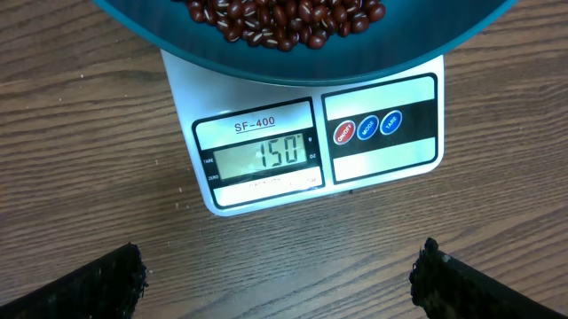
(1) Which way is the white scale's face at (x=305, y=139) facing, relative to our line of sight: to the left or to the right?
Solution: to the right
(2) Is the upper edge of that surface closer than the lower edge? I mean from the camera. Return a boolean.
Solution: true
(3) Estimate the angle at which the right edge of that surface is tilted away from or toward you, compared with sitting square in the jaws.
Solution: away from me by 6 degrees
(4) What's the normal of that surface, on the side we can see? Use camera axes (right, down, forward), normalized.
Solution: [0.09, 0.30, -0.95]
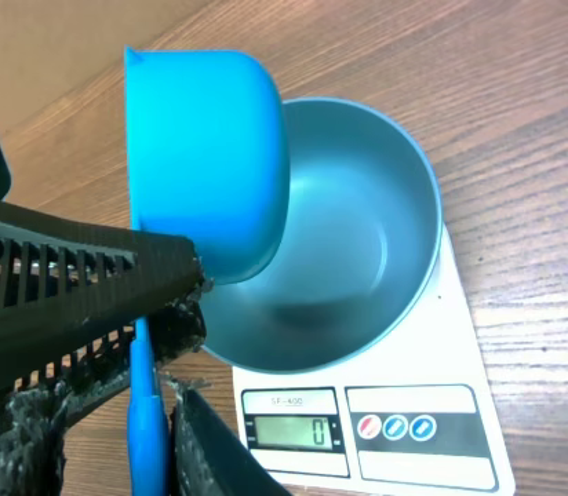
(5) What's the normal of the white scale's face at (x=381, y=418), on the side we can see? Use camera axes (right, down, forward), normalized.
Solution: [-0.35, -0.18, -0.92]
